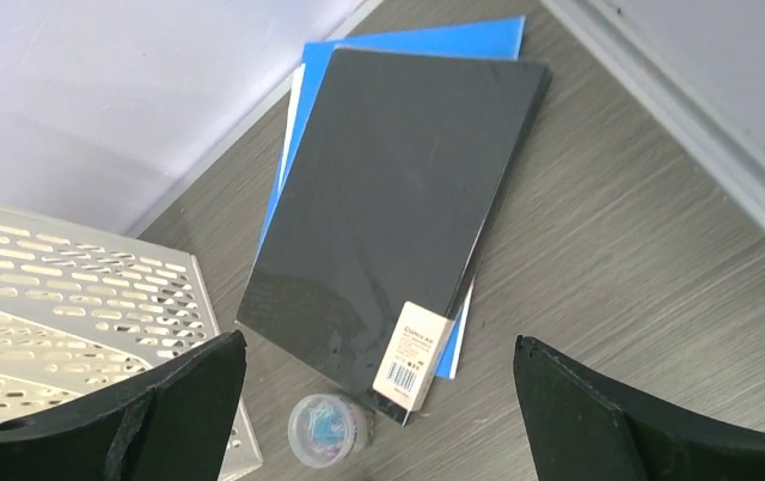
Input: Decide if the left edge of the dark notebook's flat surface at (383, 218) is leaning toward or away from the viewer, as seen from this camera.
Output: Away from the viewer
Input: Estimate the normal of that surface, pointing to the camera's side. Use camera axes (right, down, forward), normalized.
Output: x=-0.54, y=-0.24, z=-0.81
